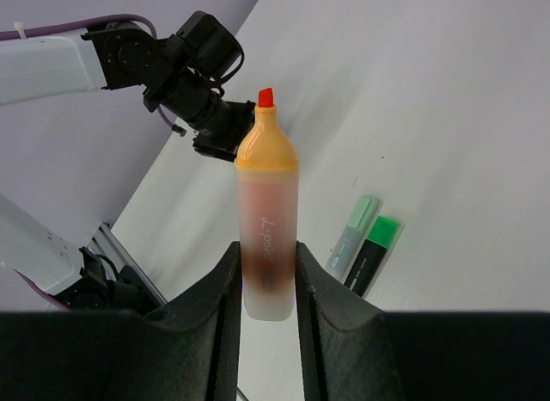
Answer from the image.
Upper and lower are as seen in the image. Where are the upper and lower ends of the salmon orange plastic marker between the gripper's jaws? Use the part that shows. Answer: 267,89 and 269,320
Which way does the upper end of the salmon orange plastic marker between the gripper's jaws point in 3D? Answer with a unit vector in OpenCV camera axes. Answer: x=0.00, y=-0.92, z=-0.39
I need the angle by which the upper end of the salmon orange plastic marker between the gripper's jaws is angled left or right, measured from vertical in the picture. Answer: Left by 1 degree.
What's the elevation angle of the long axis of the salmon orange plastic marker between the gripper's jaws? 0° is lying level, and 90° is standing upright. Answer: 41 degrees.
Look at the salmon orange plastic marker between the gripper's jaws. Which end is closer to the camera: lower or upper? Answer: Upper.
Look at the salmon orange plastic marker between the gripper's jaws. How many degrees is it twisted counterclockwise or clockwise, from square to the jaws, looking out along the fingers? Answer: 0 degrees.
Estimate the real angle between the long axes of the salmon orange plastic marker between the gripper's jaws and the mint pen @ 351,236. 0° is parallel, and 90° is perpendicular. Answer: 41 degrees.
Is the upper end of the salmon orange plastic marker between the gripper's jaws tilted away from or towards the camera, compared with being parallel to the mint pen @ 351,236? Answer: Towards.
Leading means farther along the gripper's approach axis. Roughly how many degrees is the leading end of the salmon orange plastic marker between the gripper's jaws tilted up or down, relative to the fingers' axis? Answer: Up by 64 degrees.
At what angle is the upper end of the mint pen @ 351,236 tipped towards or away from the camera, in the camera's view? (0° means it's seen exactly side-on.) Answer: Away by 7 degrees.
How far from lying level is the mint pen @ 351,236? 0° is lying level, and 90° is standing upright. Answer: 1 degree.
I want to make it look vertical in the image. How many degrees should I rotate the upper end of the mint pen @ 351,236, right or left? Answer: Turn it left by 28 degrees.
